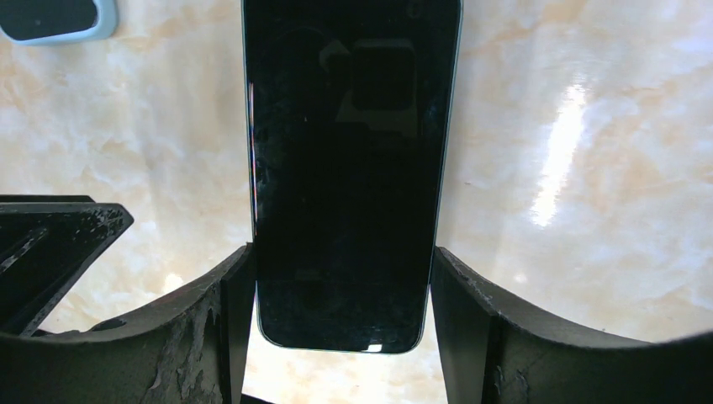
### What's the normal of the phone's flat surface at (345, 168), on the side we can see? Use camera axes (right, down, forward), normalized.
[-0.04, 0.31, -0.95]

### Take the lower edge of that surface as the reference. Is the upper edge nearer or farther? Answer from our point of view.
Nearer.

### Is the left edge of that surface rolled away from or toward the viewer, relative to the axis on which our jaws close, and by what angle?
Away from the viewer by 3°.

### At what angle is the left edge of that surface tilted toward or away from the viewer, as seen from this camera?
Away from the viewer by 4°.

